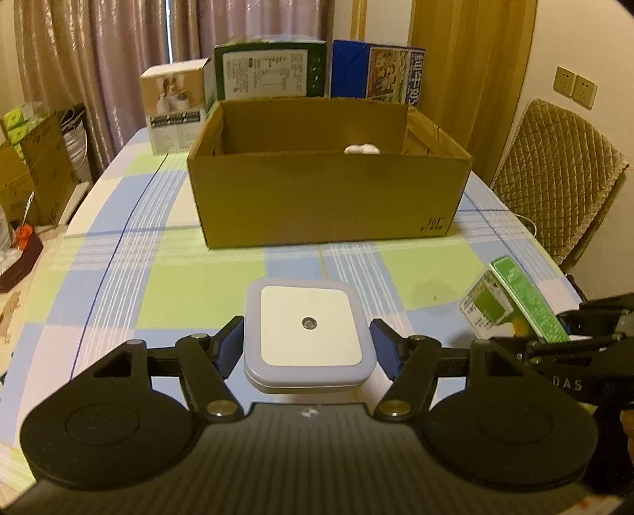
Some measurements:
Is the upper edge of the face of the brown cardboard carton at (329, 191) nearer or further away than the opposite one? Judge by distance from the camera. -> nearer
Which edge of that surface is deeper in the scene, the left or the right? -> right
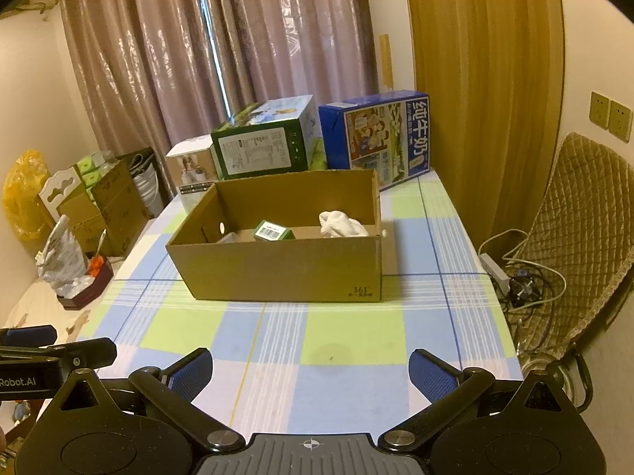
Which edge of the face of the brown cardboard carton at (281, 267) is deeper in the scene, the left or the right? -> left
